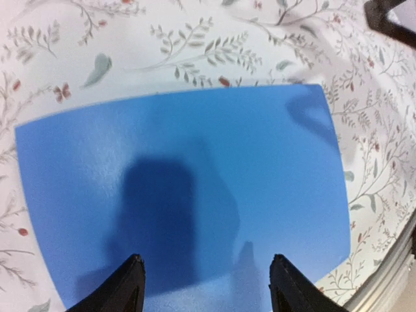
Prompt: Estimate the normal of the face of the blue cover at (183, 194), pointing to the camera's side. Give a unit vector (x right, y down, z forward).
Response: [0.33, -0.11, -0.94]

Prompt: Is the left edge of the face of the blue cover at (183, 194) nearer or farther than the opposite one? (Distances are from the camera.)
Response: nearer

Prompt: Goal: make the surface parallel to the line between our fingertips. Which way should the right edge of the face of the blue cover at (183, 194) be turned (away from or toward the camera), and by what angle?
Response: turn it 19° toward the camera

